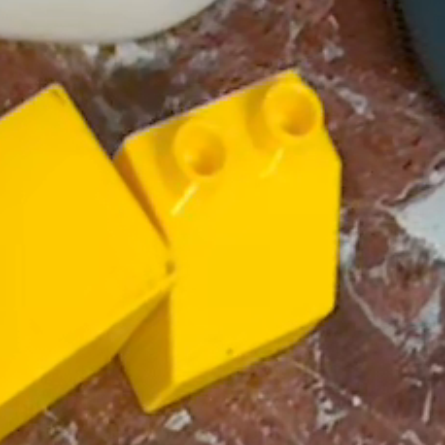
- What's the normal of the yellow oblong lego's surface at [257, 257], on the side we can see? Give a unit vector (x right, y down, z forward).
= x=0.61, y=0.24, z=-0.75
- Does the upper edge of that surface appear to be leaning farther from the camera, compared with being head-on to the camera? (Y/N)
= N
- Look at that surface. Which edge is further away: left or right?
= right
